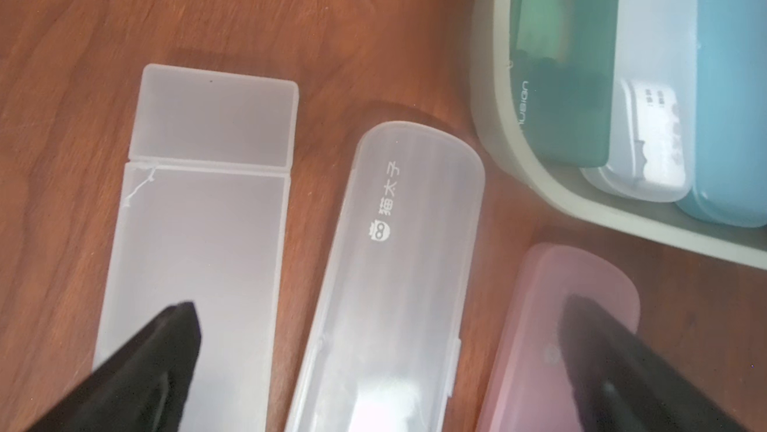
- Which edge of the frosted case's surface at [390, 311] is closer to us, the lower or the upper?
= the upper edge
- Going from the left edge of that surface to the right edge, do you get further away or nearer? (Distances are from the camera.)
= further away
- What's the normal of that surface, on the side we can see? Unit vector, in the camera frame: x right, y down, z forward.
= x=0.22, y=0.17, z=-0.96
